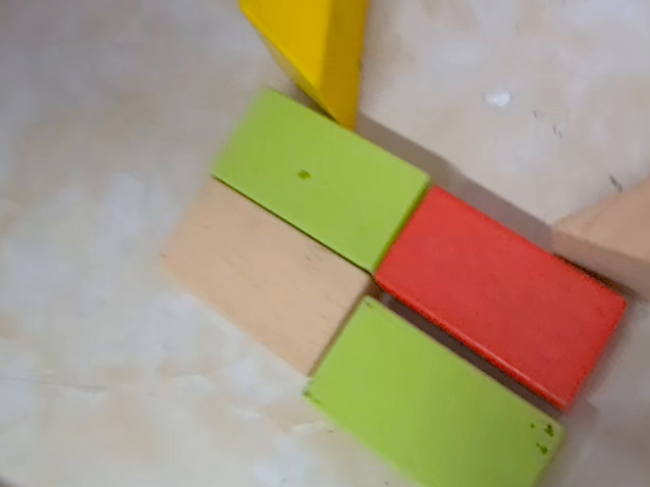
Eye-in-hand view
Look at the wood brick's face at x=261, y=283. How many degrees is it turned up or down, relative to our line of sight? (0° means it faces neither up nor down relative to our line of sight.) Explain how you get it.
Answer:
Normal (right, down, forward): x=-0.33, y=-0.36, z=-0.87
Result: 20 degrees up
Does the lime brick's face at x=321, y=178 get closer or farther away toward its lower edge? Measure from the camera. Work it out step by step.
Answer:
Normal (right, down, forward): x=-0.34, y=-0.34, z=-0.88
Result: closer
